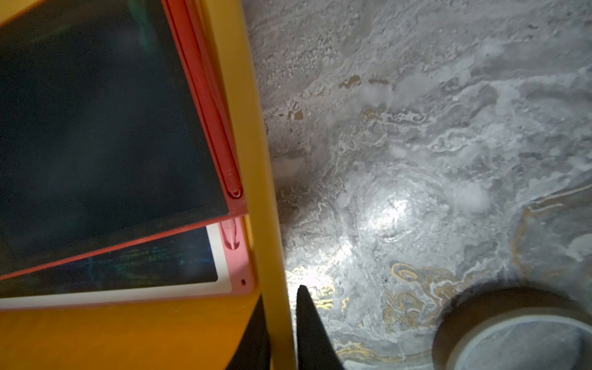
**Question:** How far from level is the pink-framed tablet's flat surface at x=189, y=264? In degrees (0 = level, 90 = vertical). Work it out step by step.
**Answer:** Normal (right, down, forward): [-0.15, 0.23, -0.96]
Up: [-0.09, 0.20, -0.98]
Result: 4 degrees

